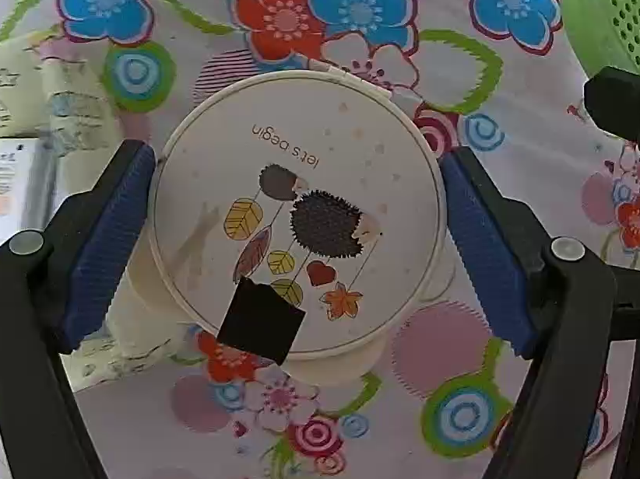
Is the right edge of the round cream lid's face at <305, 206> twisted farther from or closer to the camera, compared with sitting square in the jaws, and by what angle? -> closer to the camera by 1°
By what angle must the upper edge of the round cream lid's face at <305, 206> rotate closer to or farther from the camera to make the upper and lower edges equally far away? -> turn it farther from the camera by 3°
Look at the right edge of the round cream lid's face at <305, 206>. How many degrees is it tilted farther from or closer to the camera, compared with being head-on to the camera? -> farther from the camera by 2°
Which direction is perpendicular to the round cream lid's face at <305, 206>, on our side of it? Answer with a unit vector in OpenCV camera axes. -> (0.06, 0.11, -0.99)
